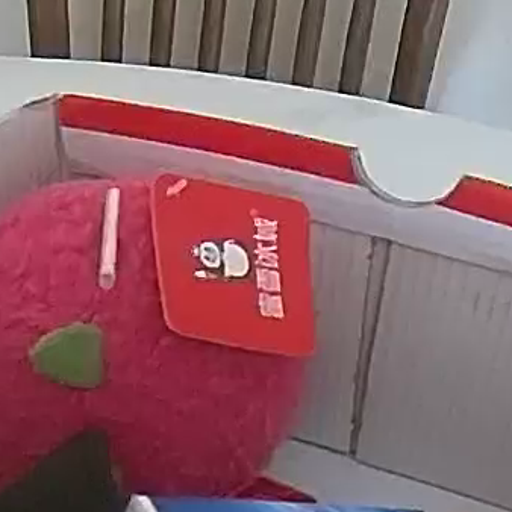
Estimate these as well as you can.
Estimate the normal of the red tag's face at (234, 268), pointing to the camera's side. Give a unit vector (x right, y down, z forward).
(0.59, -0.42, -0.69)
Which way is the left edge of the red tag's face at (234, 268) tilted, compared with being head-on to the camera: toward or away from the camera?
toward
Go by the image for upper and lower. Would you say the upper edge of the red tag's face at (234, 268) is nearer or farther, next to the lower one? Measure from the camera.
farther
